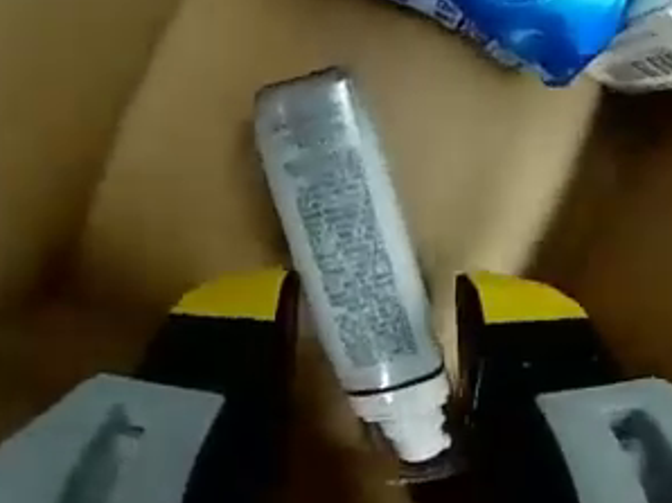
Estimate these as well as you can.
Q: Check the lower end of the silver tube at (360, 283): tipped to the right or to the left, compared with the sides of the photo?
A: Right
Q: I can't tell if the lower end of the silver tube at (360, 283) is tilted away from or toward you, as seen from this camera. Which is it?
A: Away
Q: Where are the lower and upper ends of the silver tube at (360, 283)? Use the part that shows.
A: (433, 481) and (295, 78)
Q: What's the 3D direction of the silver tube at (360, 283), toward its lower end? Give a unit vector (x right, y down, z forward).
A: [0.30, 0.94, 0.16]
